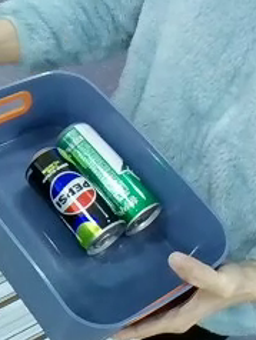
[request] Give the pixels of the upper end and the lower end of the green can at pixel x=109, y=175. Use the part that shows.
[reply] x=65, y=129 and x=152, y=222
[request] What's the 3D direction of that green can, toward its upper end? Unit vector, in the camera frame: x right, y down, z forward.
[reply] [-0.65, -0.70, 0.30]
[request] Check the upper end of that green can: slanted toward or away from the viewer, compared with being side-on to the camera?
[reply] Away
